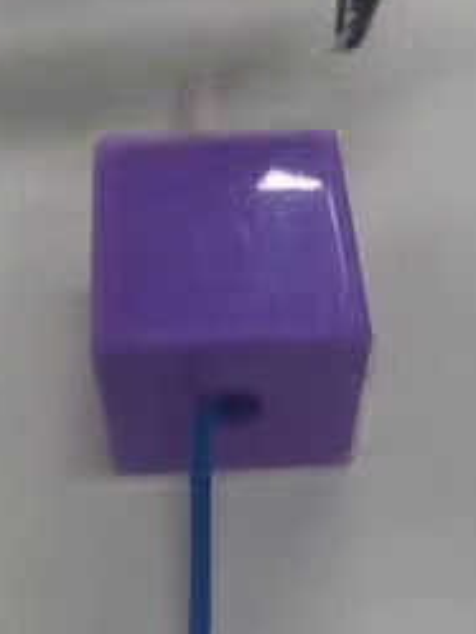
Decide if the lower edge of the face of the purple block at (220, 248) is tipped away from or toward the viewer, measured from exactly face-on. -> toward
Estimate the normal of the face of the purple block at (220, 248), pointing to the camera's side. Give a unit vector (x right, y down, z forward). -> [0.00, -0.53, -0.85]
